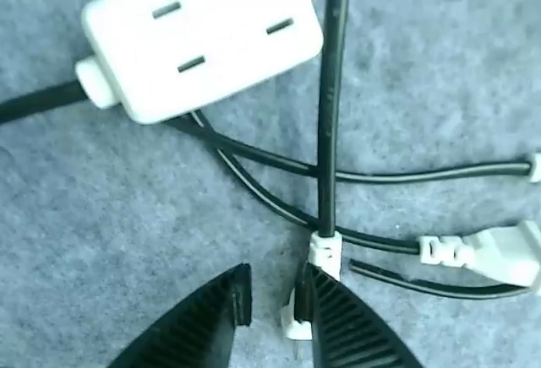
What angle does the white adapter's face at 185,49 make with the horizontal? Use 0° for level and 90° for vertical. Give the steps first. Normal (right, down, forward): x=0.07, y=0.26, z=-0.96
Up: x=0.01, y=0.34, z=-0.94
Result: 6 degrees
